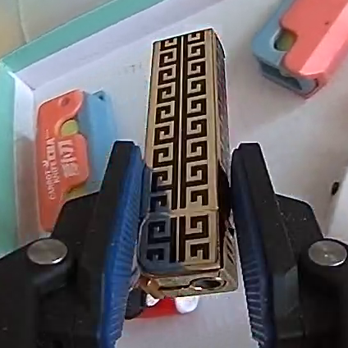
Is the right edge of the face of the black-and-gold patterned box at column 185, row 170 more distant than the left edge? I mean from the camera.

no

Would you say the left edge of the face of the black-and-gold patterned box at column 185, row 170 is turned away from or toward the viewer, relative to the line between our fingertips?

away

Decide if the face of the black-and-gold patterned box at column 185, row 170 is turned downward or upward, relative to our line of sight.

up

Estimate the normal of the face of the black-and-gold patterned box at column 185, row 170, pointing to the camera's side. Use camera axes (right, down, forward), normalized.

(-0.28, -0.51, -0.82)

